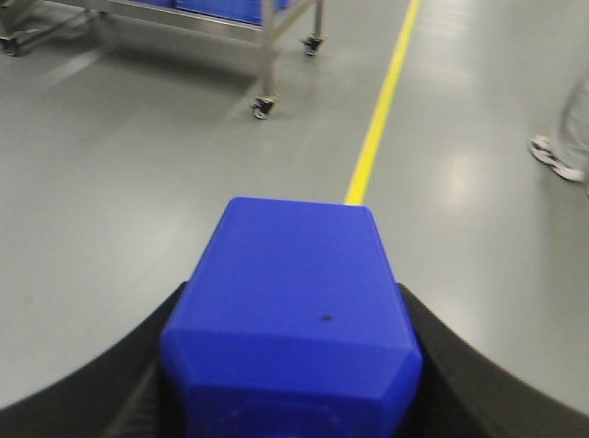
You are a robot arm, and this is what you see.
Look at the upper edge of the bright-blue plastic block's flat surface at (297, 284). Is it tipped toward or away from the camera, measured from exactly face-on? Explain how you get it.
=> Normal (right, down, forward): (0.06, -0.88, -0.48)
Result: away from the camera
